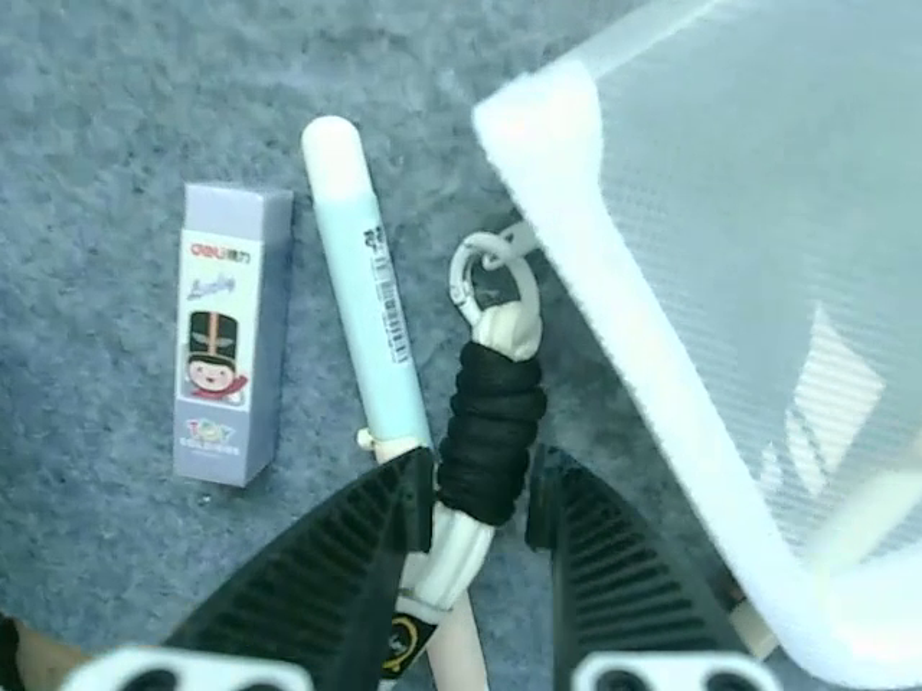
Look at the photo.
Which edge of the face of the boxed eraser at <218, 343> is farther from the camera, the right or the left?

left

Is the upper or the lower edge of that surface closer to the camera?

upper

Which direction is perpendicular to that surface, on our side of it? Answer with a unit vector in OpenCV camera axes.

(-0.12, 0.24, -0.96)

